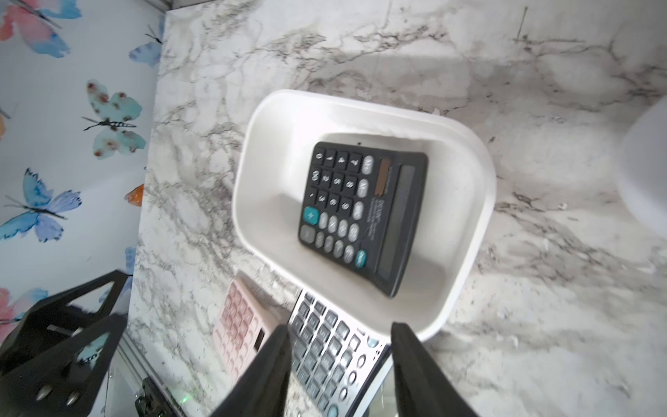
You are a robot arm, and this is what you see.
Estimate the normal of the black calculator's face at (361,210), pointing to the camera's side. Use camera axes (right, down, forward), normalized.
x=-0.66, y=0.01, z=-0.75
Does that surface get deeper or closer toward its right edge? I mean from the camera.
closer
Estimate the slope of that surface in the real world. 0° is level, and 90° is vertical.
11°
